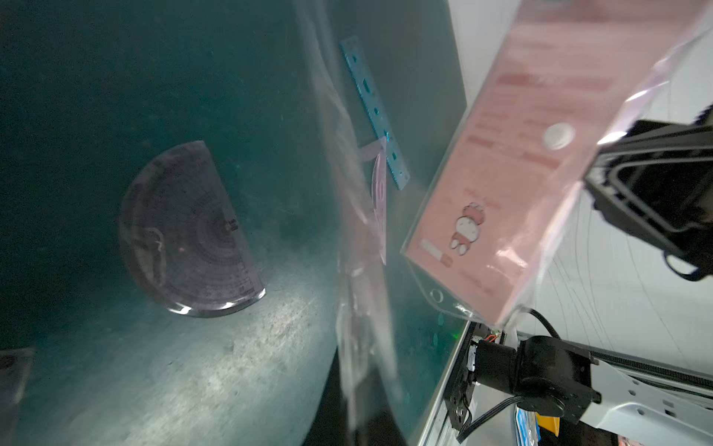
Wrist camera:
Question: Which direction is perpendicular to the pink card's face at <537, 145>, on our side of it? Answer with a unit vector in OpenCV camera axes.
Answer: [-0.67, -0.06, -0.74]

